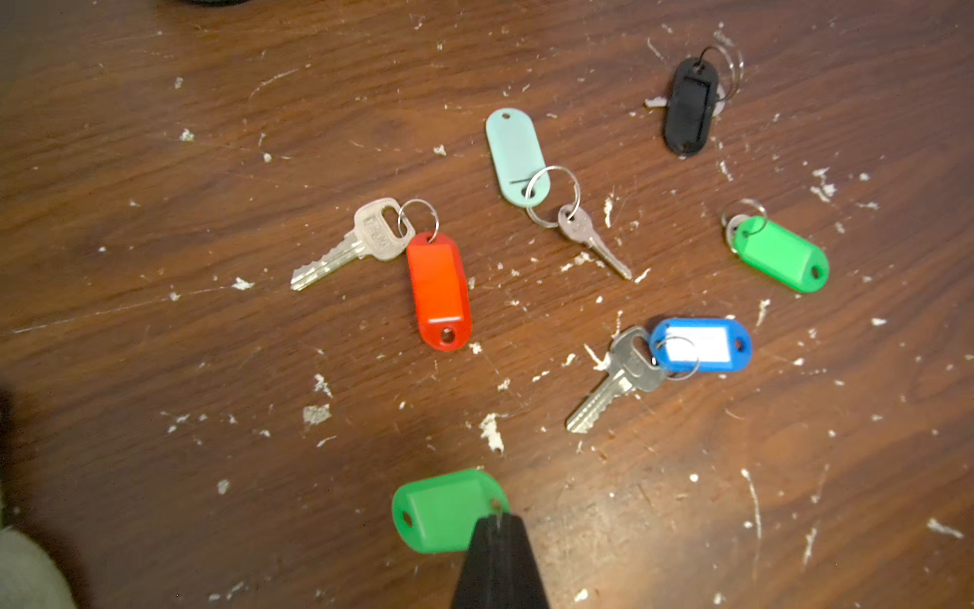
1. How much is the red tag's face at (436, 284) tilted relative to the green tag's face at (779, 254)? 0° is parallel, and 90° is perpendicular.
5°
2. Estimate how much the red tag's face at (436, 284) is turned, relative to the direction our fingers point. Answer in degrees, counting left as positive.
-9
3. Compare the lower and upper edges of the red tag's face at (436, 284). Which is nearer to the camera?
Lower
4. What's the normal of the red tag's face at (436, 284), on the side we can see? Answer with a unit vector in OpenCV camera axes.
[0.12, -0.25, -0.96]
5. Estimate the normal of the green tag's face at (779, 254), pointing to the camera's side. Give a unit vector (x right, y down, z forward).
[0.10, -0.17, -0.98]
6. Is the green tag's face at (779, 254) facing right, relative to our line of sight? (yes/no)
Yes
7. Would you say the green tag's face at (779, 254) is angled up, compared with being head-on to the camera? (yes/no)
Yes
